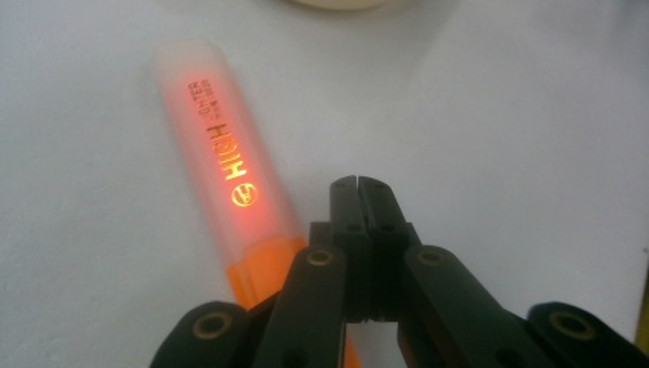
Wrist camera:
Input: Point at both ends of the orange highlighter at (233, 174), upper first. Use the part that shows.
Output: (178, 44) and (283, 293)
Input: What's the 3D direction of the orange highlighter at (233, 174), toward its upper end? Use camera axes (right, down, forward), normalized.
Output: x=-0.44, y=-0.86, z=0.28
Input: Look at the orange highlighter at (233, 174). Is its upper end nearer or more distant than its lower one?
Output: More distant
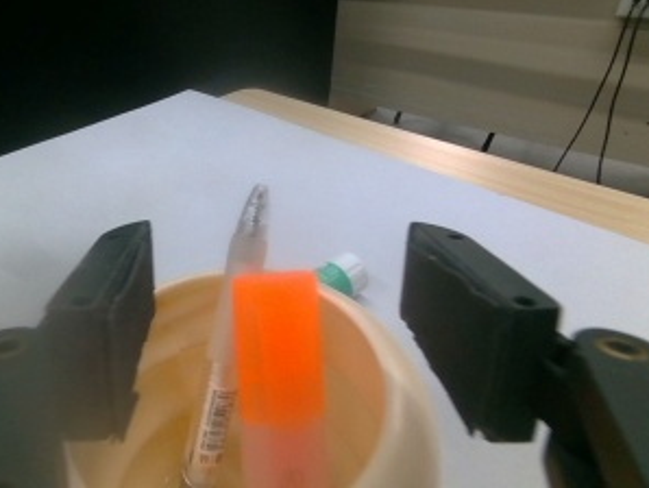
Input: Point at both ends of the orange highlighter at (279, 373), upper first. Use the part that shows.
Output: (276, 271) and (282, 487)
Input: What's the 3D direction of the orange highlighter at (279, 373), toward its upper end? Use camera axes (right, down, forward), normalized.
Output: x=-0.03, y=-1.00, z=-0.03
